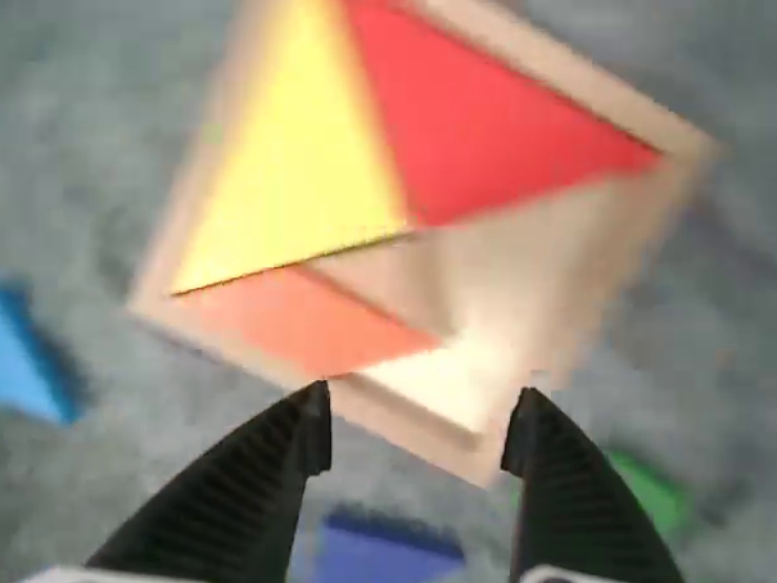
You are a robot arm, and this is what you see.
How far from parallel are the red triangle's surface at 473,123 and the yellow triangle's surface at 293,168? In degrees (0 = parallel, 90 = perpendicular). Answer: 3°
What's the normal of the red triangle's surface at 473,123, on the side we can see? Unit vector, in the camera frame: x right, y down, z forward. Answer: [0.01, 0.29, -0.96]
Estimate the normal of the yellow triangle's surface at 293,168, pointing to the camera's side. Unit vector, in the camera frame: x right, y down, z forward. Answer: [0.02, 0.24, -0.97]
